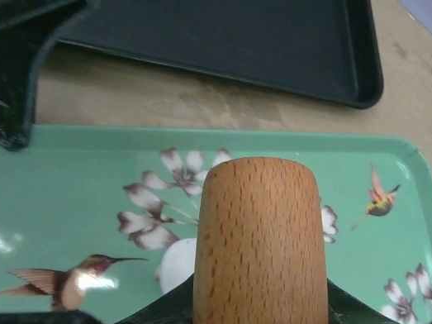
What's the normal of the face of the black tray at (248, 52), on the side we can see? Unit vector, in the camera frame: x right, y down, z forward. x=0.31, y=-0.36, z=-0.88
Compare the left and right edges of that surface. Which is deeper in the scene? right
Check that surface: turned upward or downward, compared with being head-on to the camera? up
